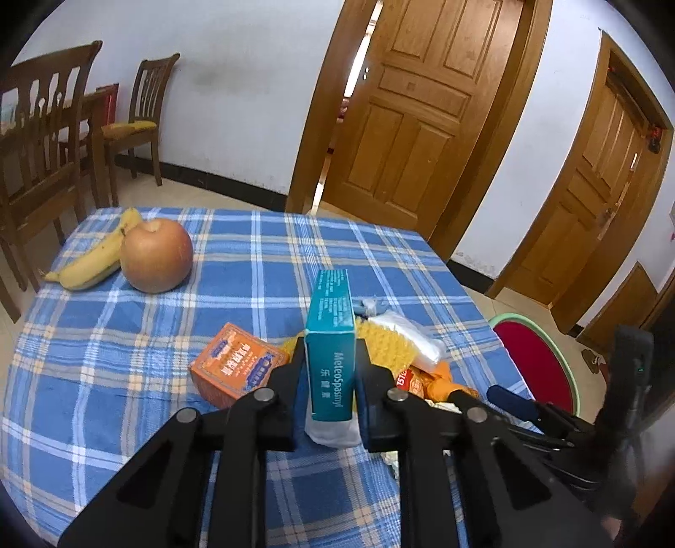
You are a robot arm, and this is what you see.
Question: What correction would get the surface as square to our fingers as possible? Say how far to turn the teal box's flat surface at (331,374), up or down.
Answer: 0 deg.

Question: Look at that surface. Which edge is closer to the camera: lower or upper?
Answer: The upper edge.

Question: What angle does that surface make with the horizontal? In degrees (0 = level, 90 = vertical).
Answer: 66 deg.

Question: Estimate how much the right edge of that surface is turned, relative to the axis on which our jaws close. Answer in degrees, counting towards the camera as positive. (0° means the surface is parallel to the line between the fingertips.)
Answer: 1

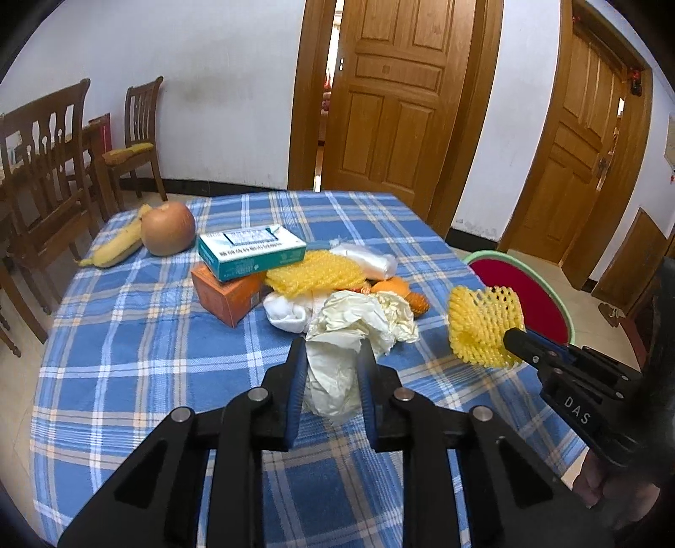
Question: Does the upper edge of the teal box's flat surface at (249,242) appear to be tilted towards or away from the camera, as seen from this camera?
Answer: Away from the camera.

